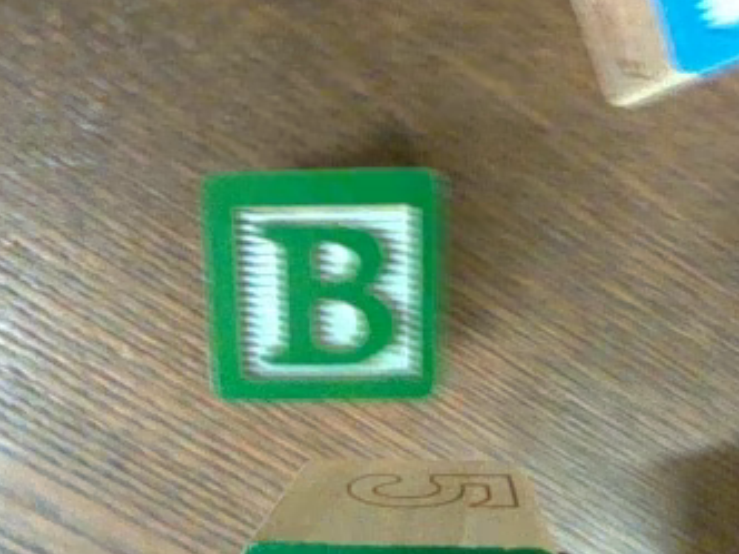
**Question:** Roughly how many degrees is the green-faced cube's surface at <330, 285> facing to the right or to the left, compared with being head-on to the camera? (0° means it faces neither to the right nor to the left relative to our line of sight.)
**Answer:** 6° left

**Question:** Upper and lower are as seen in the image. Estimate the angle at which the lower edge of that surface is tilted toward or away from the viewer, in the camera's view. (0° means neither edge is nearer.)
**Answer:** 6° away

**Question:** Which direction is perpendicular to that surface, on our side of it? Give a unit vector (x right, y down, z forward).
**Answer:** [-0.05, 0.09, -0.99]

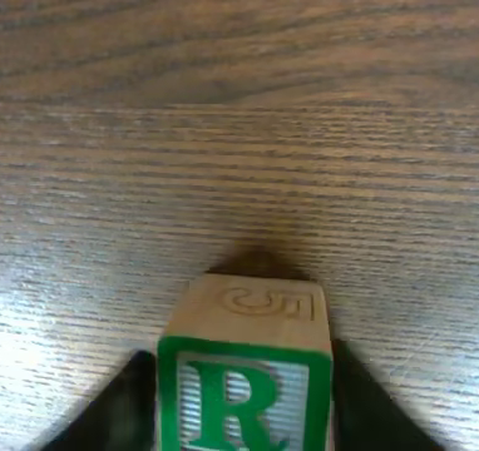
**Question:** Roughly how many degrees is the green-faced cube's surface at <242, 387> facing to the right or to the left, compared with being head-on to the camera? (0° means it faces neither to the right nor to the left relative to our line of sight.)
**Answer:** 8° left

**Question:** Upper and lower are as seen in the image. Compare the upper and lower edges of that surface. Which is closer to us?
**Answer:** Upper

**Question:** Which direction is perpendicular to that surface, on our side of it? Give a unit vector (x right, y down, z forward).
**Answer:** [-0.12, 0.21, -0.97]

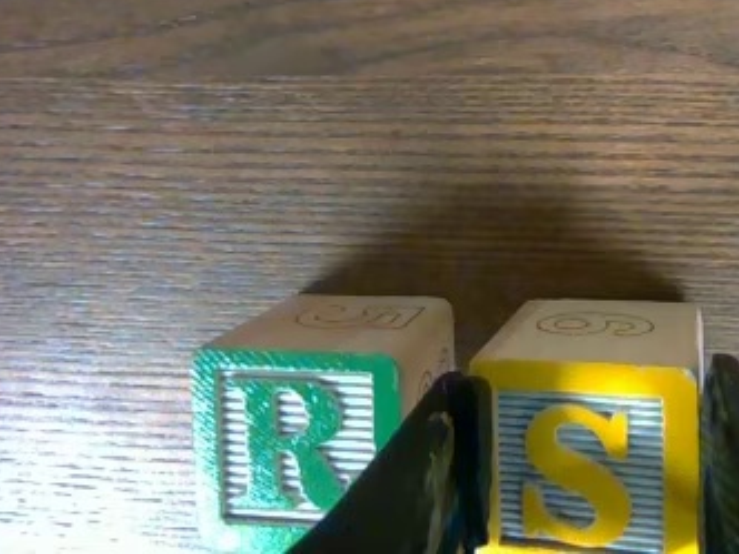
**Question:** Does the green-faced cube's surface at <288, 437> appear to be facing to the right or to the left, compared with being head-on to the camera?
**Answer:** Left

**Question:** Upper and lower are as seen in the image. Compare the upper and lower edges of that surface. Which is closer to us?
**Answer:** Upper

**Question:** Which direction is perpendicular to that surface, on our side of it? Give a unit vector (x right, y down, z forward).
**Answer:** [-0.36, 0.19, -0.91]

